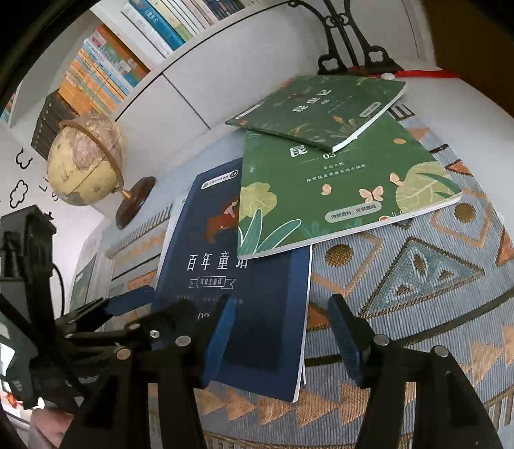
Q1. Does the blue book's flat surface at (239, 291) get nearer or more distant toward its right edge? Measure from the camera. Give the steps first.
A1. Normal (right, down, forward): x=-0.51, y=-0.51, z=-0.69
Result: Nearer.

